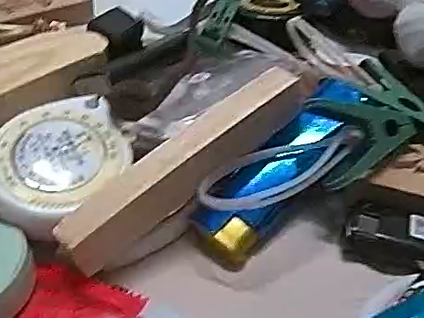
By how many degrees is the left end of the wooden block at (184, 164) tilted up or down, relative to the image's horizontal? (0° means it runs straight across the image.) 39 deg down
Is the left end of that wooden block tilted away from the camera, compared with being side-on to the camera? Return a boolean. false
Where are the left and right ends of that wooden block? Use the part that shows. (70, 259) and (302, 73)
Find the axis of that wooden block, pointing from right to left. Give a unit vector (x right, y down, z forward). [-0.73, 0.59, -0.34]
